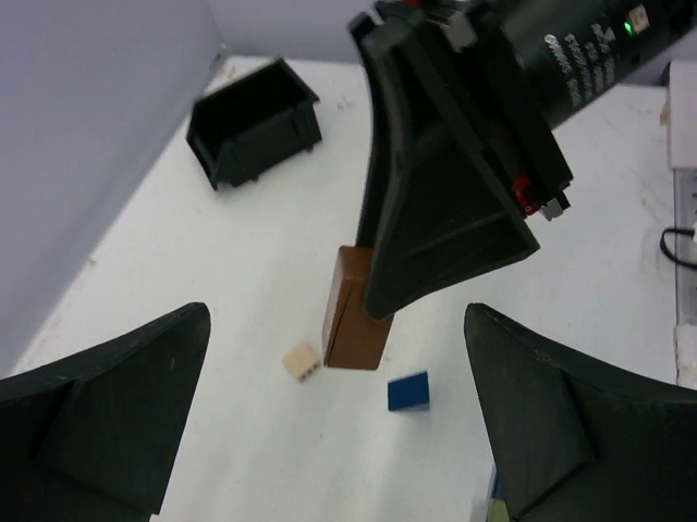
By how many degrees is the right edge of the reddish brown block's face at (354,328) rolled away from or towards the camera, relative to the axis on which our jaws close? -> 1 degree away
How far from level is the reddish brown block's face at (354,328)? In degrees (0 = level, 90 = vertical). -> 65 degrees
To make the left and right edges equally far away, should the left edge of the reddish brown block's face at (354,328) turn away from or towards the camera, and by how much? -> turn it 2 degrees away from the camera
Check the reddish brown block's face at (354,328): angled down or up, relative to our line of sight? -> down
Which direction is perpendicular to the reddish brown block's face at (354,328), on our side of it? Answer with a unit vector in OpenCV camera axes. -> x=0.02, y=0.53, z=-0.85
